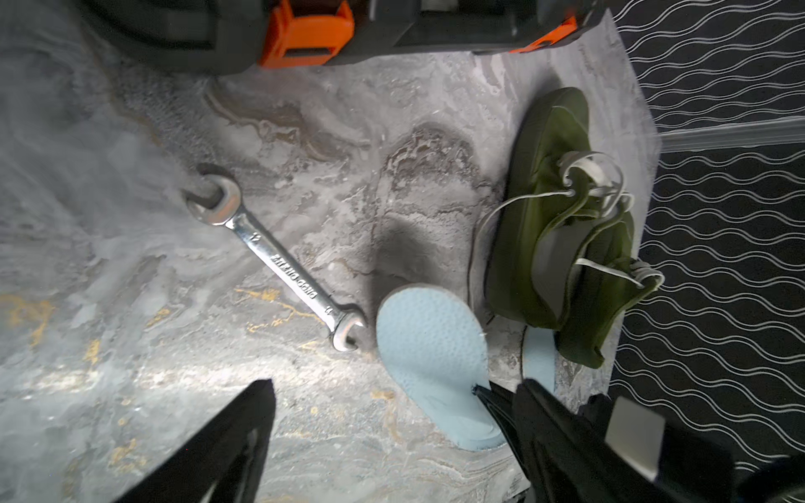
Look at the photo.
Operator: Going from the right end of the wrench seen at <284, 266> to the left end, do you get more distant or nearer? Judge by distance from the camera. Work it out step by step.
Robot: Ends: left <195, 177>; right <361, 341>
Axis, right to left (right, down, forward): x=-0.50, y=-0.68, z=-0.54
Result: nearer
